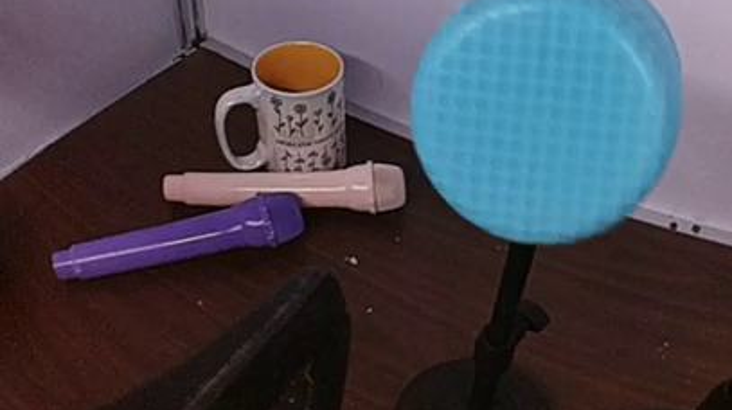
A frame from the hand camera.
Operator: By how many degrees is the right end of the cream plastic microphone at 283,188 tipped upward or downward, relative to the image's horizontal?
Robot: 0°
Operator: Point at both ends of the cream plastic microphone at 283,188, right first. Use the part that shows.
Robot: 404,185 and 162,185
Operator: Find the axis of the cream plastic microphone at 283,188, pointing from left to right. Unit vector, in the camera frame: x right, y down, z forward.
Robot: (1.00, -0.06, -0.05)
